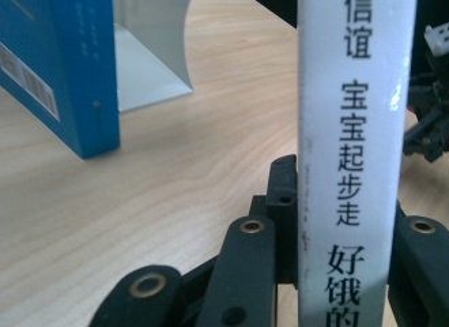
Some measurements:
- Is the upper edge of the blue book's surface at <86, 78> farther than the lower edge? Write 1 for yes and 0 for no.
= 0
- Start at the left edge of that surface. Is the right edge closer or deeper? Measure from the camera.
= Deeper
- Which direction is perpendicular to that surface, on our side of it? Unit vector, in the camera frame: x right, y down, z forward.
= x=0.61, y=0.67, z=-0.43
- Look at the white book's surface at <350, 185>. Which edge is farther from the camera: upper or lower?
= Lower
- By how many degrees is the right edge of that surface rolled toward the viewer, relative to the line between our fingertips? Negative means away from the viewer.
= 3
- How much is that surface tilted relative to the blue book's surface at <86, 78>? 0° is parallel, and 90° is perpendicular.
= 65 degrees
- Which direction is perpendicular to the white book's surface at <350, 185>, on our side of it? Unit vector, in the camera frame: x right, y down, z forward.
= x=-0.25, y=0.27, z=-0.93
